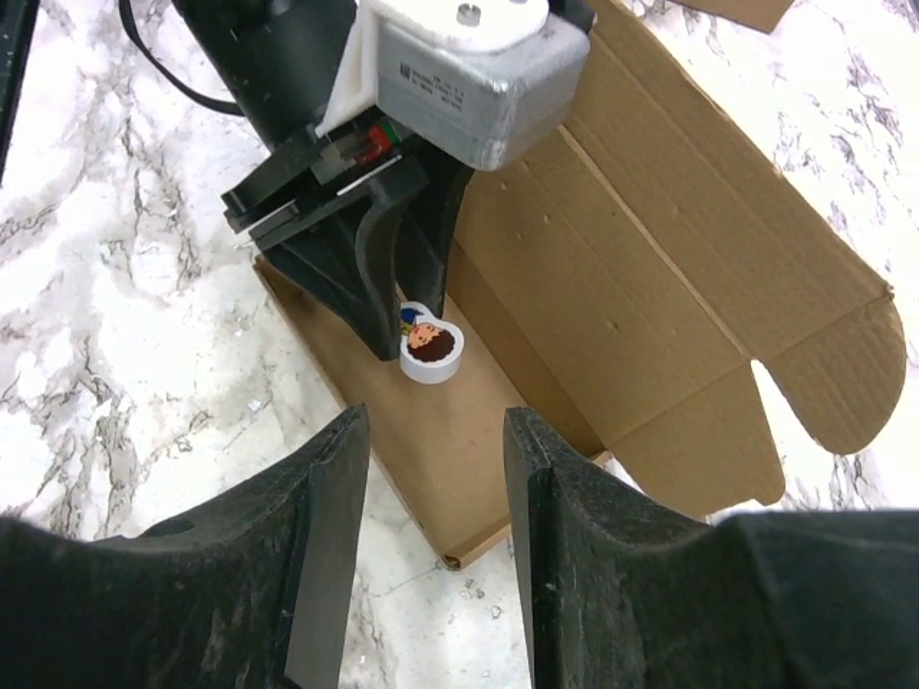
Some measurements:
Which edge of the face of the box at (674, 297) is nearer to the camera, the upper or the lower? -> The upper edge
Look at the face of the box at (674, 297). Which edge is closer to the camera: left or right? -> The right edge
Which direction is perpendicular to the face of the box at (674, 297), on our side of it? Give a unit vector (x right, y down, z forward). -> x=-0.76, y=0.35, z=-0.55
